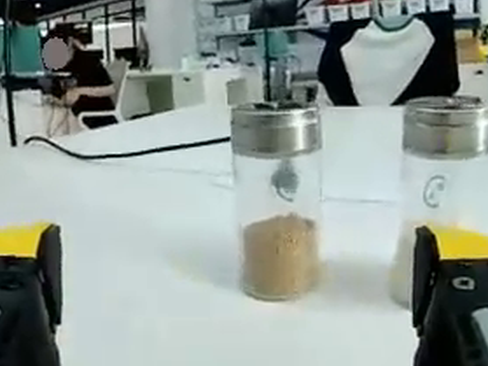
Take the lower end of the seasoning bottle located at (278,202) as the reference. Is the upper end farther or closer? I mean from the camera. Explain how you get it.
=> Ends: upper (271,103); lower (284,299)
Axis, lower to upper (right, down, forward): [-0.08, -0.95, -0.29]
Result: Closer.
